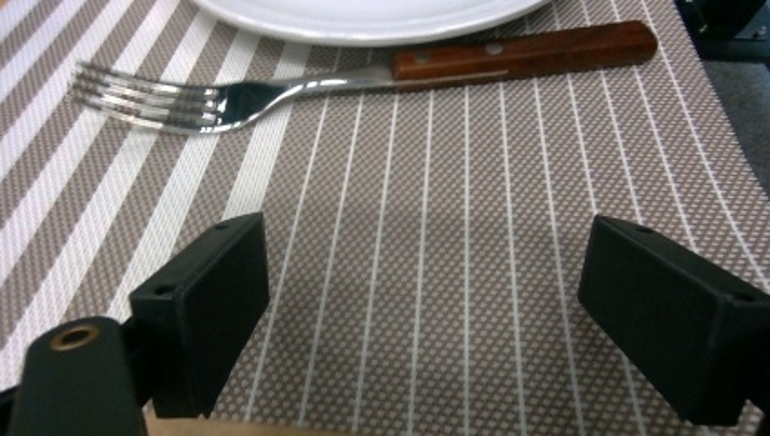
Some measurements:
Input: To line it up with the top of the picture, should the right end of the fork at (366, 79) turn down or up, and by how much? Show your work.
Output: Ends: right (657, 36); left (79, 124)
Result: turn it down by 9 degrees
